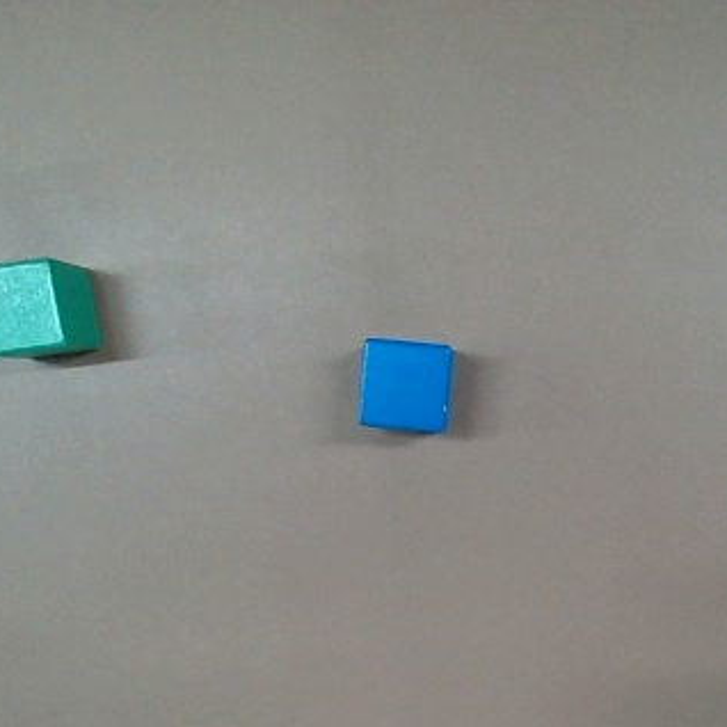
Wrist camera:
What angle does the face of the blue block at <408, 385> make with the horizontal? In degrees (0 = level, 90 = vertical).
2°.
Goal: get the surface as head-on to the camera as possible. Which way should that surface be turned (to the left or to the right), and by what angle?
Turn it to the right by 6°.
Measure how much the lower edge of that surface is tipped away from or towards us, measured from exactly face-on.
Away from us by 2°.
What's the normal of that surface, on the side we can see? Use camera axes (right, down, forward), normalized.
(-0.15, 0.01, -0.99)
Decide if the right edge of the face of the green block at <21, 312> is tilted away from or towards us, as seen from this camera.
Towards us.
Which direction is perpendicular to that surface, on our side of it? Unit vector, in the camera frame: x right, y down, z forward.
(-0.13, -0.07, -0.99)
